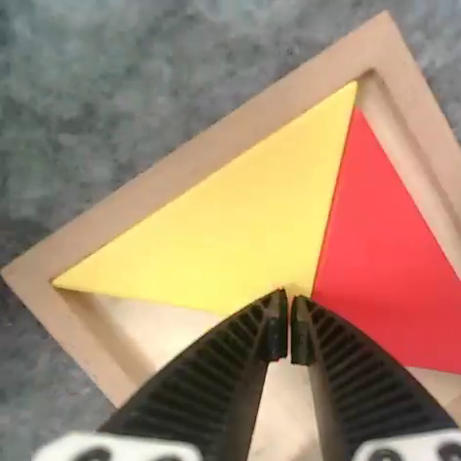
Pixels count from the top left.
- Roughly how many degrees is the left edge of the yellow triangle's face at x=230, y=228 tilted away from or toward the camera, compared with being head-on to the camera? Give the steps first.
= Normal (right, down, forward): x=-0.09, y=0.23, z=-0.97
Result: away from the camera by 5 degrees
